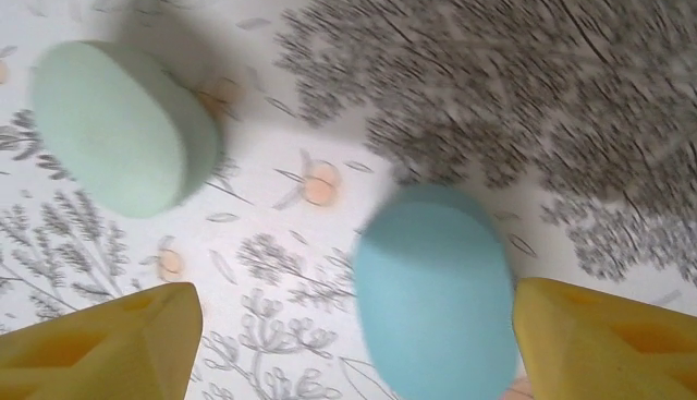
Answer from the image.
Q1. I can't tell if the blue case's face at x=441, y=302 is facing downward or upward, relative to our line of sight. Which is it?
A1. down

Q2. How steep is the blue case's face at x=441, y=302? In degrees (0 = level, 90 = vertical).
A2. 2°

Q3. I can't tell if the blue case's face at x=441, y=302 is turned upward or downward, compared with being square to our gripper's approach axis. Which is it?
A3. up

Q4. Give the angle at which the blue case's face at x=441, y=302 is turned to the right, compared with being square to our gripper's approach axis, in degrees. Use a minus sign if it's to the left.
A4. -17

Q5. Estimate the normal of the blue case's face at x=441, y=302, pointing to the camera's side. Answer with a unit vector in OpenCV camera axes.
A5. [-0.29, 0.29, -0.91]

